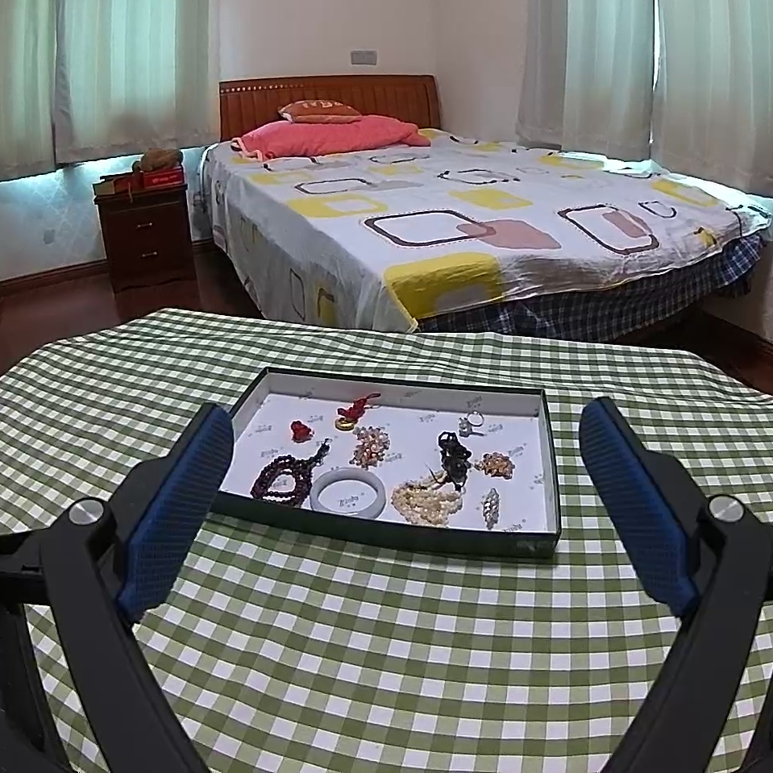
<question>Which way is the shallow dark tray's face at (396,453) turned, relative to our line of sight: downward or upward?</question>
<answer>Upward.</answer>
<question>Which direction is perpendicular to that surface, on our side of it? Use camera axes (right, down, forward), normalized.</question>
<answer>[-0.02, -0.83, -0.55]</answer>
